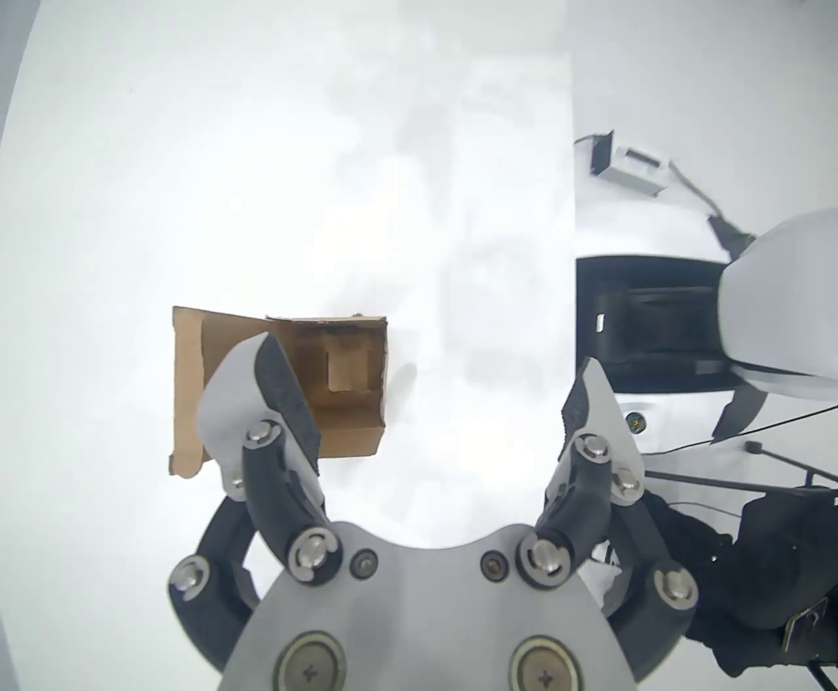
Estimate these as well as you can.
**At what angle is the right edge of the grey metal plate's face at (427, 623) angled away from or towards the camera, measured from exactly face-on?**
Away by 1 degree.

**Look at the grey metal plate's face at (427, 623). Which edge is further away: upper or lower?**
Upper.

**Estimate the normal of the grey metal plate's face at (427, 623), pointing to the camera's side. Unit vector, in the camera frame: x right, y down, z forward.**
x=0.00, y=-0.84, z=-0.55

